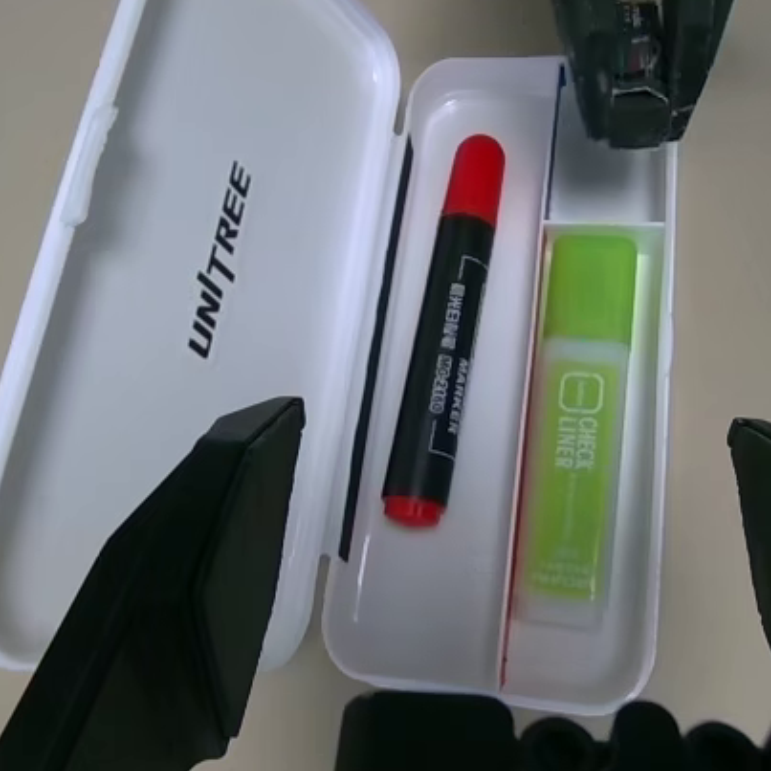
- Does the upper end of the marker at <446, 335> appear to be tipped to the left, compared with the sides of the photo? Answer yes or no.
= No.
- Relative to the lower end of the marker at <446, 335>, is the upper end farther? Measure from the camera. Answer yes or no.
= Yes.
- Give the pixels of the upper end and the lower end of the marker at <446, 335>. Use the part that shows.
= <483, 135> and <411, 527>
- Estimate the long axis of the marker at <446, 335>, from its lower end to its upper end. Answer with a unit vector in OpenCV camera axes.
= x=0.19, y=-0.93, z=0.30
